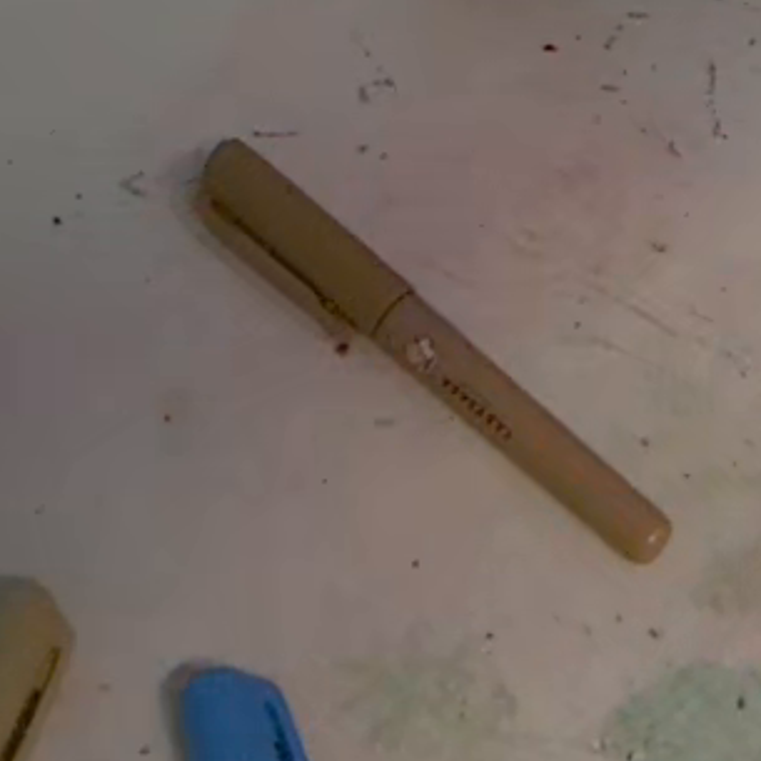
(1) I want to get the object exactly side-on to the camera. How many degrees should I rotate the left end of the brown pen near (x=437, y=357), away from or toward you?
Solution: turn it 17 degrees toward me
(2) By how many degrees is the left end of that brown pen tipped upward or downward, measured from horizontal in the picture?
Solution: 40 degrees up
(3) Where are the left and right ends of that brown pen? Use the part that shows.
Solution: (x=201, y=162) and (x=666, y=545)
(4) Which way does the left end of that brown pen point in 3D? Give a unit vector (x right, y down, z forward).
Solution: (-0.73, -0.61, 0.30)
